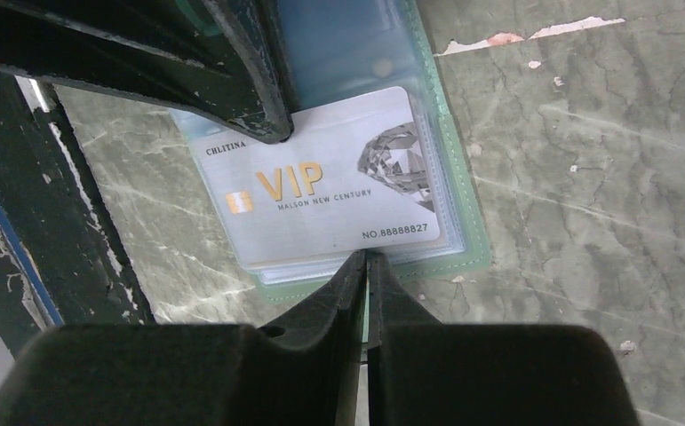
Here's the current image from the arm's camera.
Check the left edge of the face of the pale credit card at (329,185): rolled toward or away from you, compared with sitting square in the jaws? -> Away
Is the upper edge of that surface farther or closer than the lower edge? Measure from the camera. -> Closer
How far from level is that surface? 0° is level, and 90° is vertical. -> 2°
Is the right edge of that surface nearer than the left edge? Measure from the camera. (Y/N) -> Y
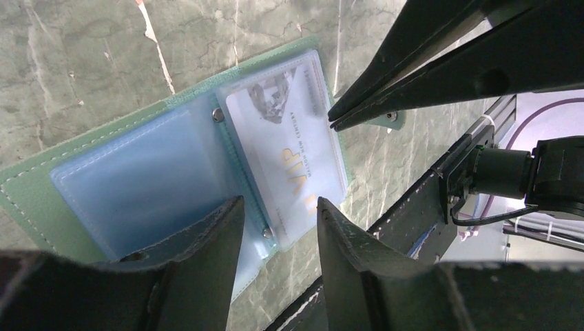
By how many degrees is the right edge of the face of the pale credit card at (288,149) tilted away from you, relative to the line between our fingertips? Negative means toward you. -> 40
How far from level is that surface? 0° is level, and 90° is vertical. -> 4°
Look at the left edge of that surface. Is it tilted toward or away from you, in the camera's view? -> Toward
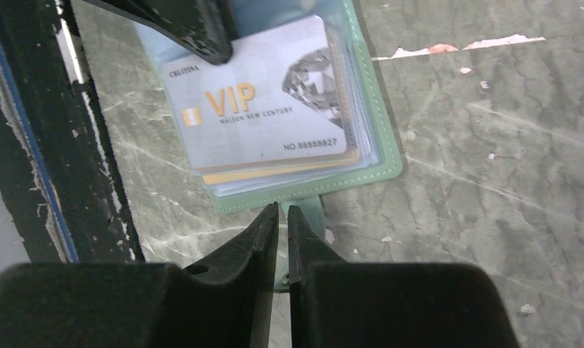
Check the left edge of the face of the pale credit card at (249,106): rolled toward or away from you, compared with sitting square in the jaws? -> Away
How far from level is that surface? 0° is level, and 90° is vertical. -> 4°
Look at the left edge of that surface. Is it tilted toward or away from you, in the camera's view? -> Away
